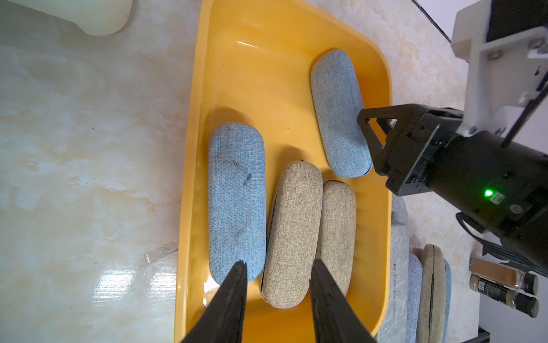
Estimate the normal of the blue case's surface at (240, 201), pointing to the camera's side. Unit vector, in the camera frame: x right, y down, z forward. x=0.23, y=-0.02, z=-0.97
